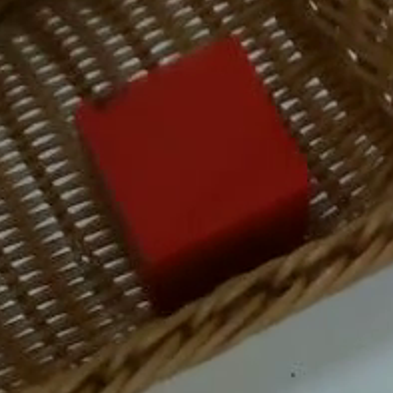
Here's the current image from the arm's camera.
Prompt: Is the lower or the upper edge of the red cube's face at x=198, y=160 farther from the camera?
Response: the upper edge

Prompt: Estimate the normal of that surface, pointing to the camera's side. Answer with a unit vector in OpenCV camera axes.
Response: x=-0.10, y=-0.45, z=-0.89

